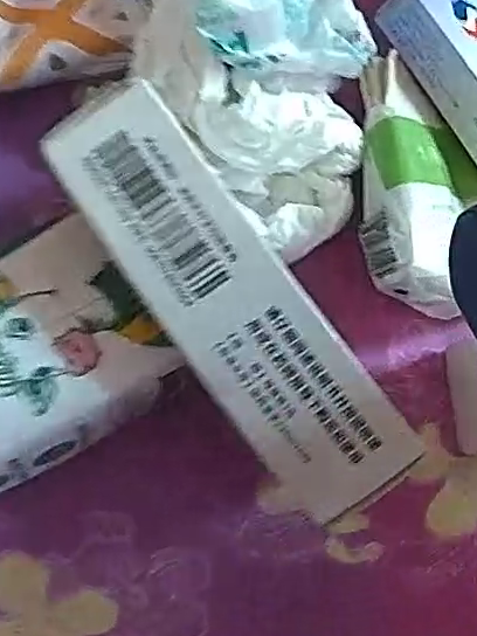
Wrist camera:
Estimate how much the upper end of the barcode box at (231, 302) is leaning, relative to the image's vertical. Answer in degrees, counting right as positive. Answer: -35
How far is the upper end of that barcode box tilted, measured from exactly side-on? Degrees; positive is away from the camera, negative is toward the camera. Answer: -2
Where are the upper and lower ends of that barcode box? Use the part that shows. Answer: (93, 97) and (375, 499)
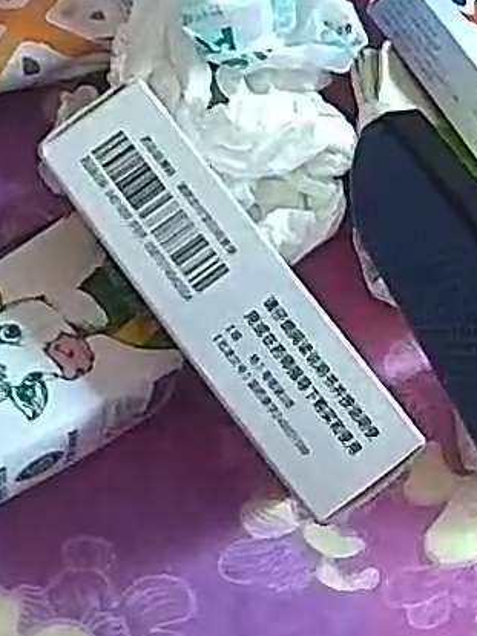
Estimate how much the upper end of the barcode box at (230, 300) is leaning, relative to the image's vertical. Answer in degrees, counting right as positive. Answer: -38
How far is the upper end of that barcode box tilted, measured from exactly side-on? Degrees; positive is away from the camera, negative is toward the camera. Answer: 0
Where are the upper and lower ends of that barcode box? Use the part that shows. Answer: (81, 108) and (377, 487)
